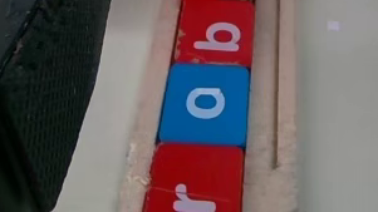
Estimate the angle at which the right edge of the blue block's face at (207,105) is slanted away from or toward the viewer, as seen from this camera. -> 4° toward.
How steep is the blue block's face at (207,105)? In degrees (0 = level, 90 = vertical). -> 2°.
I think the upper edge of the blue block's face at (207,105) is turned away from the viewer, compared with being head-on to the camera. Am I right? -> Yes.
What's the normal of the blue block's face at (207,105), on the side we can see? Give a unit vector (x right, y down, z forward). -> x=-0.09, y=-0.42, z=-0.90
